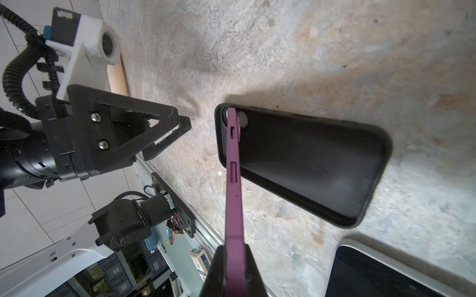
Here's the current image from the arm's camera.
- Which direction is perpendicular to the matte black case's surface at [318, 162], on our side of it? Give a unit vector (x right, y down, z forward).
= (-0.66, 0.29, -0.70)
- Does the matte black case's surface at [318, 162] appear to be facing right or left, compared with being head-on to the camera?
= Left.
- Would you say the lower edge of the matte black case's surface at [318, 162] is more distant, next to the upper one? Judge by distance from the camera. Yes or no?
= Yes.
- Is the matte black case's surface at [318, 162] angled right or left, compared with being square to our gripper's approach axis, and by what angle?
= 44 degrees left.
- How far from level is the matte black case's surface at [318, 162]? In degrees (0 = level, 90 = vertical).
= 2 degrees.
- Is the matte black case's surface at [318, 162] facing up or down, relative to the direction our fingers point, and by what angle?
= 1 degree down.
